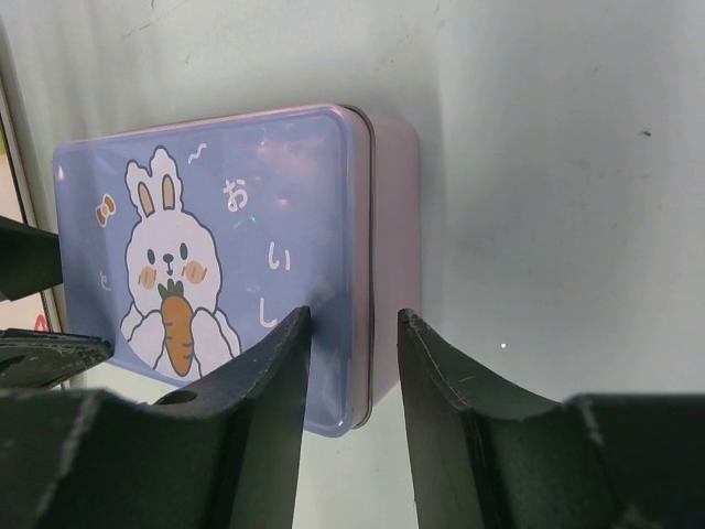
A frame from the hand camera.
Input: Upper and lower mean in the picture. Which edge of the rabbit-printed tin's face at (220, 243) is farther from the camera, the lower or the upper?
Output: lower
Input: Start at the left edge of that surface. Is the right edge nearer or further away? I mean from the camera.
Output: nearer
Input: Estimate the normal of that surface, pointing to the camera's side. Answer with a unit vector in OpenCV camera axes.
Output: x=-0.54, y=0.13, z=-0.83
